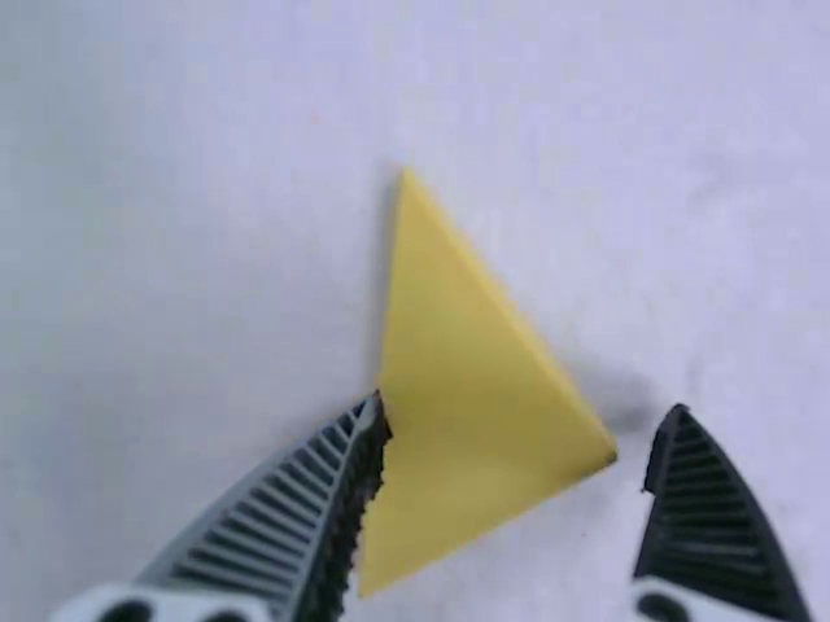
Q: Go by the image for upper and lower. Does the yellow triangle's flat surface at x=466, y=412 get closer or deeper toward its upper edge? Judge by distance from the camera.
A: closer
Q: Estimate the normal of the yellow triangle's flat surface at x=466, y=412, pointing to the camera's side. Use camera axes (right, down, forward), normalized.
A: [-0.20, 0.21, -0.96]
